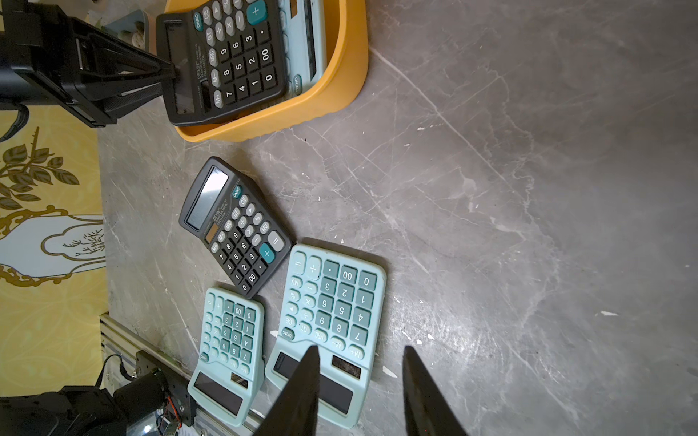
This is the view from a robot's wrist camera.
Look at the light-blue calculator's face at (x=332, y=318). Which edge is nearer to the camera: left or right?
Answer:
Right
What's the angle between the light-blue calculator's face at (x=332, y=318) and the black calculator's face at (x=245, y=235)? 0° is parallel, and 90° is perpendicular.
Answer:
14 deg
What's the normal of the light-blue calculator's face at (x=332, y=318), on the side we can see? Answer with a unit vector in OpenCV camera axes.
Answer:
(-0.46, -0.08, -0.89)
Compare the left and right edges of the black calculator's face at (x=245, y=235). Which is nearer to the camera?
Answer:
Right
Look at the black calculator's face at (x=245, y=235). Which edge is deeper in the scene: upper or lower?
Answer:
Lower
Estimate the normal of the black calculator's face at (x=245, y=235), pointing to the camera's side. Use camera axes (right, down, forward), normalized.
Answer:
(-0.40, 0.16, -0.90)
